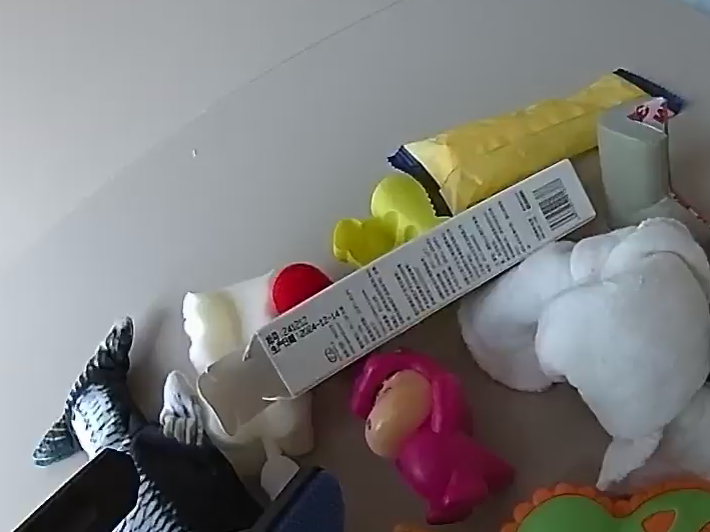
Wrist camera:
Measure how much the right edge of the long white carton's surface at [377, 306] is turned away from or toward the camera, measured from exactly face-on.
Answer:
away by 12°
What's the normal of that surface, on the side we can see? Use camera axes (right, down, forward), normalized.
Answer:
[0.17, -0.01, -0.98]
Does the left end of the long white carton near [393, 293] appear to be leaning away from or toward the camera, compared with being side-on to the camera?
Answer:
toward
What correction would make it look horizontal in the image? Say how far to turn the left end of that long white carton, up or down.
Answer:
turn it up by 30°
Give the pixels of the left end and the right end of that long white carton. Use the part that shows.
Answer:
[208, 407] and [584, 186]
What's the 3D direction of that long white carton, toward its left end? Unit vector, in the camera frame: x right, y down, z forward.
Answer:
[-0.87, 0.48, -0.13]
